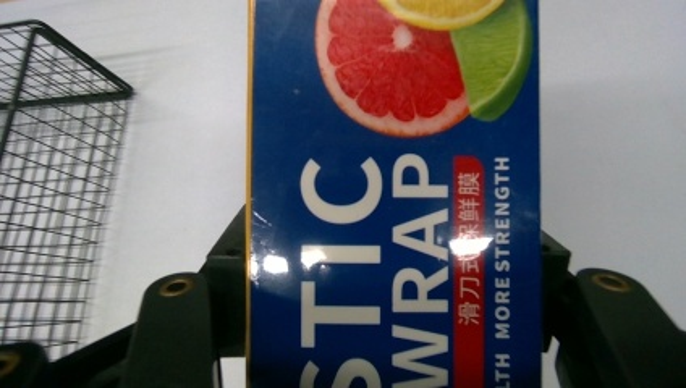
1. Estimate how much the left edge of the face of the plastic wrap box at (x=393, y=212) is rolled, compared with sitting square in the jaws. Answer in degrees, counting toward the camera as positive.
-3
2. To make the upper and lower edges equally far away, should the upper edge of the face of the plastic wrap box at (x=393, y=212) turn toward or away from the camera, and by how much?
Turn it away from the camera by 3 deg
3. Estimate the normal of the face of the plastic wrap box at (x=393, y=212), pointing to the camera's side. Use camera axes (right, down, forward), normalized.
[-0.04, 0.01, -1.00]
